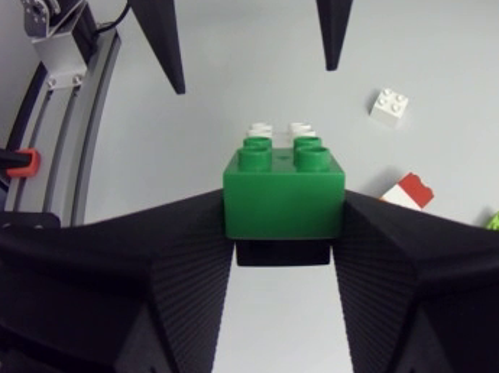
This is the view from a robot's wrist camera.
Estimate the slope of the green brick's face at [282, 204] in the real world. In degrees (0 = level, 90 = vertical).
45°
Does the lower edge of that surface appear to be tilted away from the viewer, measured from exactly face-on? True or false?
True
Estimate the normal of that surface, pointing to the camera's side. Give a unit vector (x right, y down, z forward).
[-0.09, 0.34, -0.94]
